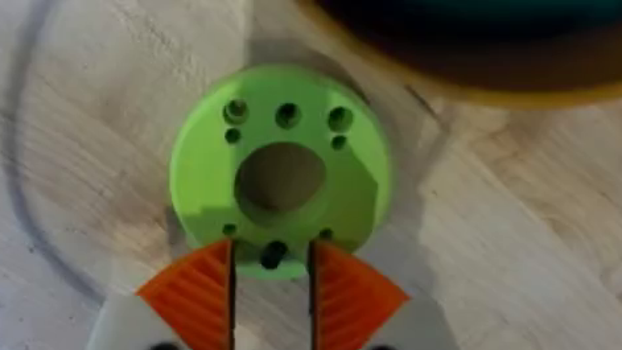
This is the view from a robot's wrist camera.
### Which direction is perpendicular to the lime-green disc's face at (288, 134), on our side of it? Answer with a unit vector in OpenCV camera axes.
[0.11, 0.38, -0.92]

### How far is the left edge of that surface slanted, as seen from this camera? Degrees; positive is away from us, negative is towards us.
-4

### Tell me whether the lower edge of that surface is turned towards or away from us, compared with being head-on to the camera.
Away

